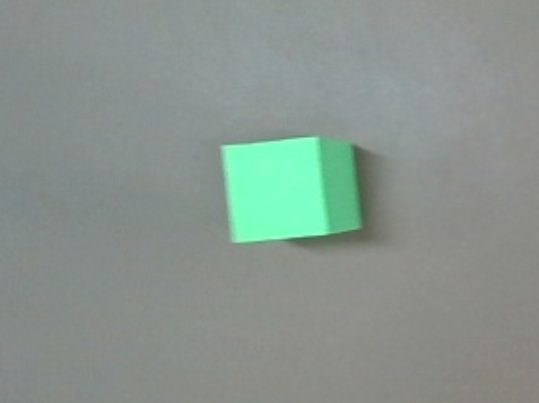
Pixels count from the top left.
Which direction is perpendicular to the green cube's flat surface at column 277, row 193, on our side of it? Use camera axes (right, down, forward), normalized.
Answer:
[-0.41, 0.04, -0.91]
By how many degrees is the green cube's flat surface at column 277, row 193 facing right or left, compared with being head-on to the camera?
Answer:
24 deg left.
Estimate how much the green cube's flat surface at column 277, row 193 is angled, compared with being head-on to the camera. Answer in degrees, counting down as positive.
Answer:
2
